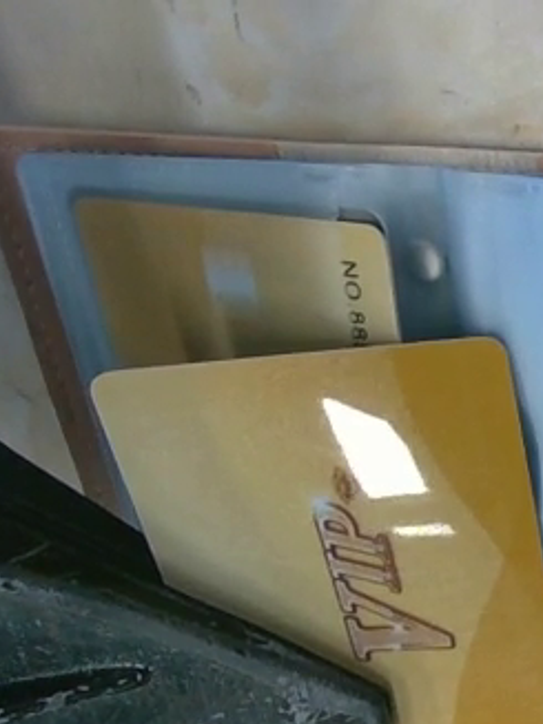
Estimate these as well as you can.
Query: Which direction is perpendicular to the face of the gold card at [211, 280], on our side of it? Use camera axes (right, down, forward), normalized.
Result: x=-0.66, y=0.22, z=-0.71
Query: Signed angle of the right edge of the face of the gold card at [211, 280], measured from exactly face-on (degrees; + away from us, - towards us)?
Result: -45
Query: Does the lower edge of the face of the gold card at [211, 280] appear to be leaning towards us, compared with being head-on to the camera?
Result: No.
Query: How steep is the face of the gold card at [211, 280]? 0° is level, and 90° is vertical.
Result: 3 degrees.
